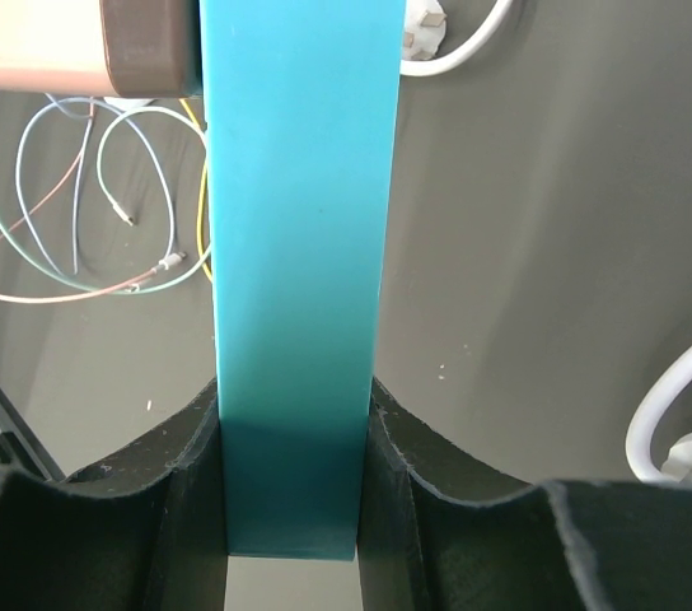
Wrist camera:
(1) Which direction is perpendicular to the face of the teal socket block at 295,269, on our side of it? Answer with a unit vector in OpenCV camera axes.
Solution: [0.06, 0.34, -0.94]
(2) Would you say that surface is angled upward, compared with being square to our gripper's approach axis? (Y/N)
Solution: Y
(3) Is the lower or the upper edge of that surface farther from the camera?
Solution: lower
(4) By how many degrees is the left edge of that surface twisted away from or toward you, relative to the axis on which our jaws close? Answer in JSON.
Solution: {"direction": "away", "degrees": 1}
